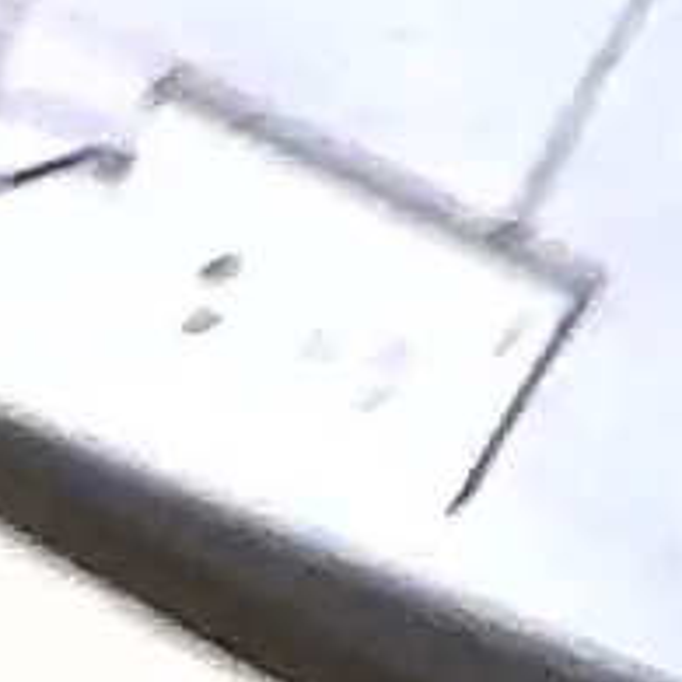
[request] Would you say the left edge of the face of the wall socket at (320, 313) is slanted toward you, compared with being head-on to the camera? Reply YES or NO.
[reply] NO
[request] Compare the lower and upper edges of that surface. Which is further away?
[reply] lower
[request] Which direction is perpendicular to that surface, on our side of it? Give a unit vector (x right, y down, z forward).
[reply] [-0.32, 0.72, -0.61]
